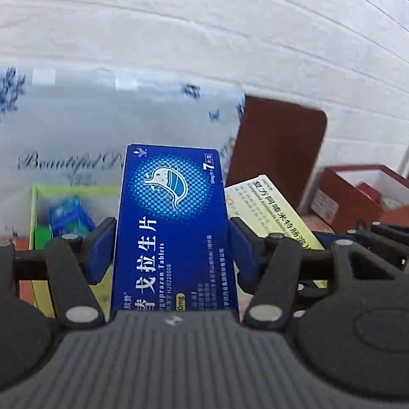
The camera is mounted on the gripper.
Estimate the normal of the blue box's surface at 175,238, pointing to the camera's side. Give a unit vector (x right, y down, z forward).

[0.17, -0.51, -0.85]

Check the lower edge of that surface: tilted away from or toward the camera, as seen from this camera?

toward the camera

